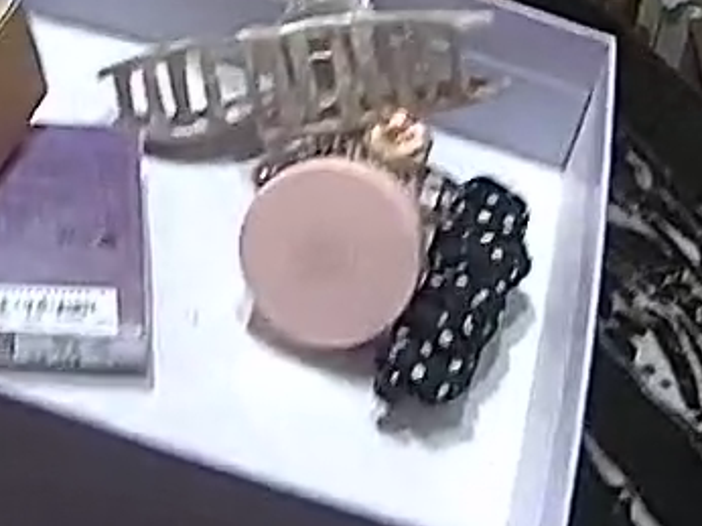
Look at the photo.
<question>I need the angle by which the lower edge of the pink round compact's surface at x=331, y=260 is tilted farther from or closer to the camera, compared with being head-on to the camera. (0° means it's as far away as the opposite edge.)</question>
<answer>Farther by 10°.</answer>
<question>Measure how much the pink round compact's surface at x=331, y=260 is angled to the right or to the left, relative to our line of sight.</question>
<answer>Left by 14°.</answer>
